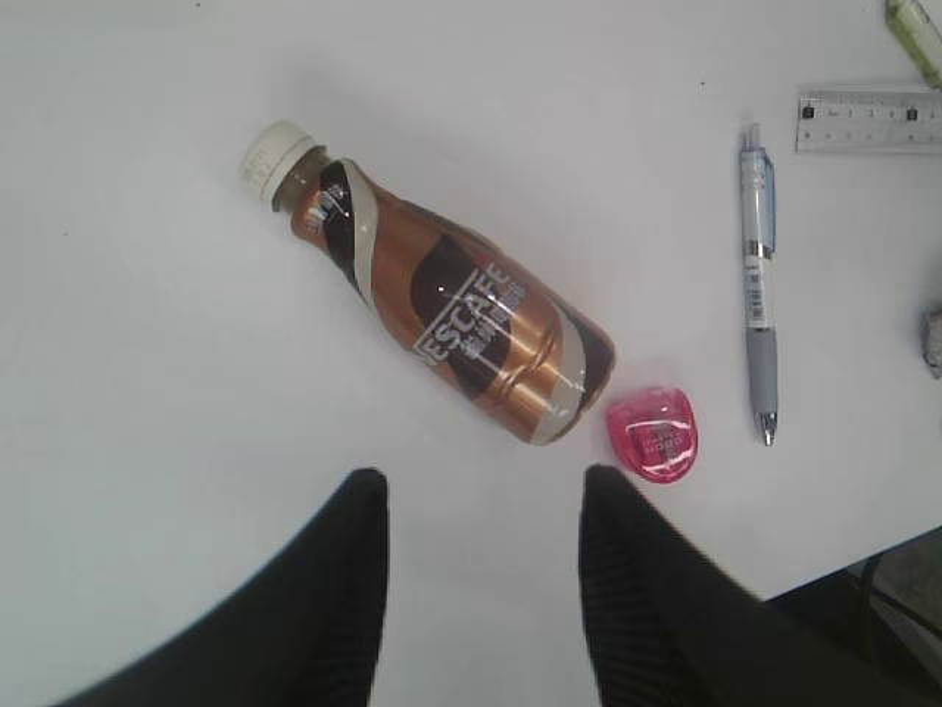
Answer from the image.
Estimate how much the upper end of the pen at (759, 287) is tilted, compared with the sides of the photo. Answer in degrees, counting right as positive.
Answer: -1
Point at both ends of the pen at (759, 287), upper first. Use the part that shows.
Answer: (756, 125) and (764, 445)
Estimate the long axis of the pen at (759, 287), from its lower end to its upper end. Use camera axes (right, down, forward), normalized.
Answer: (-0.04, -1.00, -0.07)
